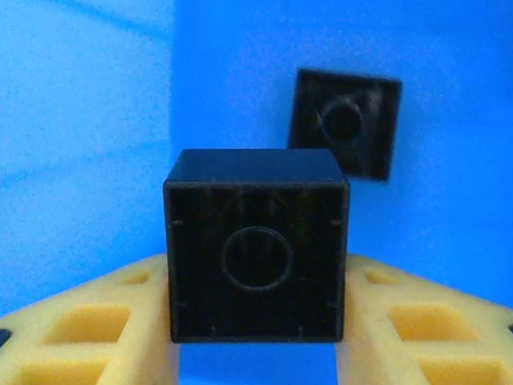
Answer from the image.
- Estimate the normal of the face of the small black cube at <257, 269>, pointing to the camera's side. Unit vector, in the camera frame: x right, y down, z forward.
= (0.00, 0.30, -0.95)
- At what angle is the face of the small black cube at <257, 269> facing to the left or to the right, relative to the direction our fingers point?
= 0 deg
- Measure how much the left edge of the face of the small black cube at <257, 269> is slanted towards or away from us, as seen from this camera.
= 0 deg
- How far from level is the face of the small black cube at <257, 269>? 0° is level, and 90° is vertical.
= 10 deg
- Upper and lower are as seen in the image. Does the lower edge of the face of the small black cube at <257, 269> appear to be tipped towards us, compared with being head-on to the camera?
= No
